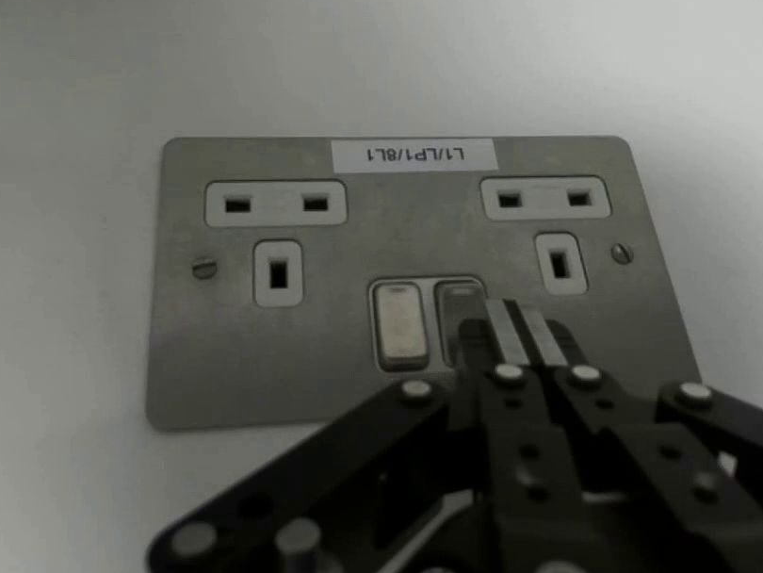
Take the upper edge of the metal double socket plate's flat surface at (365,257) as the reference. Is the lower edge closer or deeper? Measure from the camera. Closer
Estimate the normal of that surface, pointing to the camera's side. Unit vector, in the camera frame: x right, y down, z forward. x=0.11, y=-0.40, z=-0.91
